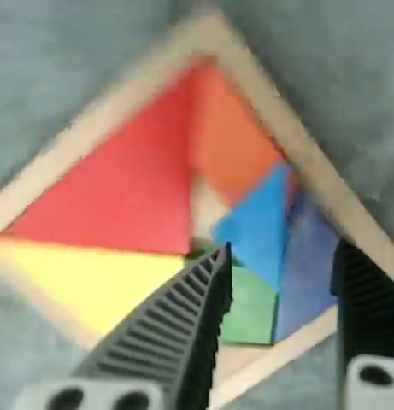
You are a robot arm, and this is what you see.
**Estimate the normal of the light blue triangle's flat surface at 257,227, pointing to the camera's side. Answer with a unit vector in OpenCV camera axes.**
[-0.19, 0.32, -0.93]

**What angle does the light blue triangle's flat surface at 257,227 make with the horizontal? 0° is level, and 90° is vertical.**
0°

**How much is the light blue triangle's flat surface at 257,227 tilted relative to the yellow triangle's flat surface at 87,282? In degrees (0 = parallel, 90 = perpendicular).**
2°

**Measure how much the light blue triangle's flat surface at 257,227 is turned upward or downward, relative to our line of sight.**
22° downward

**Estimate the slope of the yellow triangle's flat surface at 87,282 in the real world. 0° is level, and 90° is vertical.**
2°

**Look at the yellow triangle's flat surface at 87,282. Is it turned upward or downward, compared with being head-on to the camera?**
downward

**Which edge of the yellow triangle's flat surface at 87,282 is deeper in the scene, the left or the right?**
the left edge

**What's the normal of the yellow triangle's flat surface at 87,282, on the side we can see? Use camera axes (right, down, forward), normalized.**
[-0.21, 0.34, -0.91]

